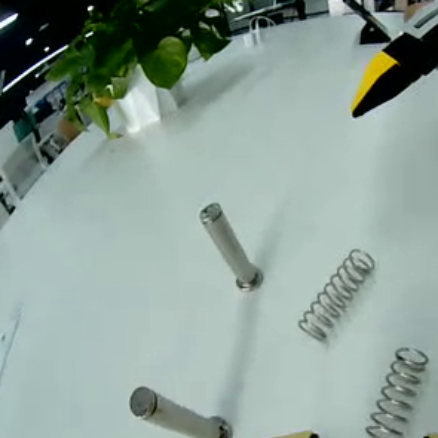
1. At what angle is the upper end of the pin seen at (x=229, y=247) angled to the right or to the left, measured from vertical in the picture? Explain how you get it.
Ends: upper (x=206, y=206); lower (x=253, y=287)
Result: to the left by 31°
